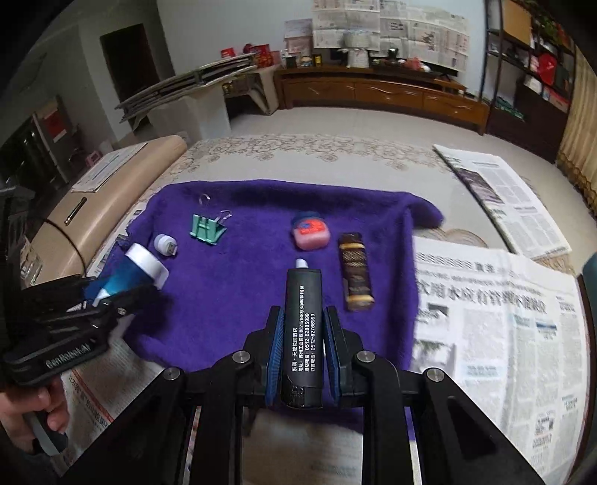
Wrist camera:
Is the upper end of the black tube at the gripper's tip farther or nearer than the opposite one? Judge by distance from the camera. farther
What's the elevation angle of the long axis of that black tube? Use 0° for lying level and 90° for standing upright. 2°
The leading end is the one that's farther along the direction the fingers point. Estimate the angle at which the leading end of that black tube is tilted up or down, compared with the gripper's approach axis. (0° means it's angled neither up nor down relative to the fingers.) up by 40°
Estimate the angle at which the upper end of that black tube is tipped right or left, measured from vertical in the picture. 0°
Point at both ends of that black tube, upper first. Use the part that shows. (302, 260) and (302, 408)
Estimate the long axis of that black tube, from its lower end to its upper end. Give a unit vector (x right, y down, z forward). x=0.01, y=-0.79, z=0.61
